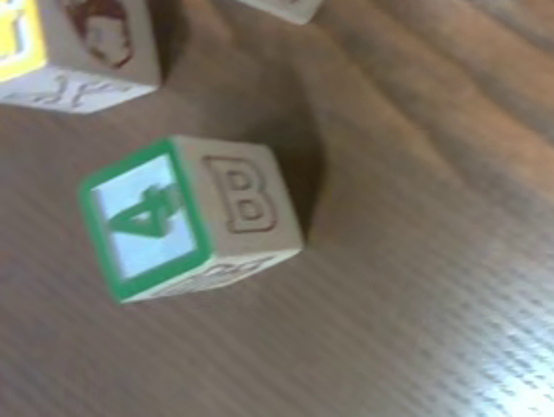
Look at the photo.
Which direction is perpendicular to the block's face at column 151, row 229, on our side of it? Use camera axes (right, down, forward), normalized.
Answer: x=-0.65, y=0.01, z=-0.76
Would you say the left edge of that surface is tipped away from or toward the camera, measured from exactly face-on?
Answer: away
